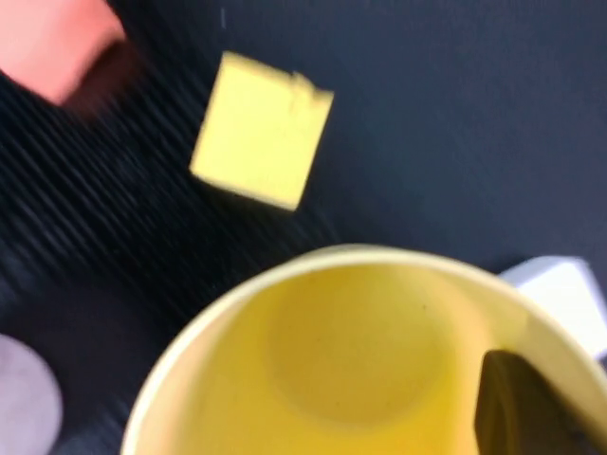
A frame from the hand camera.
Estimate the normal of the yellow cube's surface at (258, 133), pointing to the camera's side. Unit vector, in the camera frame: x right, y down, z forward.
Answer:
x=0.05, y=0.00, z=-1.00
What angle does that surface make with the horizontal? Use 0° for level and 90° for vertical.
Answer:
1°
